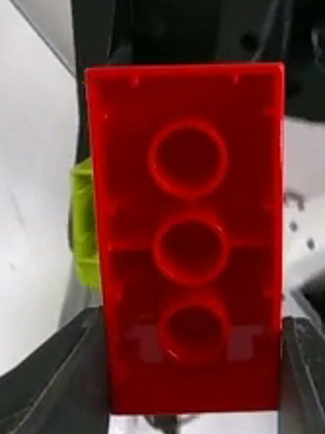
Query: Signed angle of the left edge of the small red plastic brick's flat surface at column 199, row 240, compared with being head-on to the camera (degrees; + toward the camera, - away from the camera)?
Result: 4
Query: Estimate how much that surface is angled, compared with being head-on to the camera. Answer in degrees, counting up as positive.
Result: -21
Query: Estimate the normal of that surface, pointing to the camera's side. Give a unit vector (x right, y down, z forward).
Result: [0.02, 0.33, -0.94]
